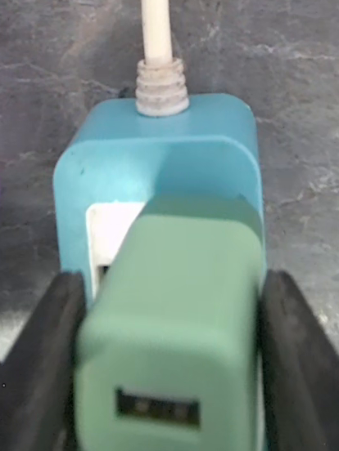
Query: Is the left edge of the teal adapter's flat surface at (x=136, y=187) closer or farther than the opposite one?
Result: farther
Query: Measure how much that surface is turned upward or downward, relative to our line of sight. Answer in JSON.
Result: {"direction": "down", "degrees": 25}
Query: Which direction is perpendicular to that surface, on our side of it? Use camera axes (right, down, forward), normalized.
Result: x=-0.11, y=0.46, z=-0.88
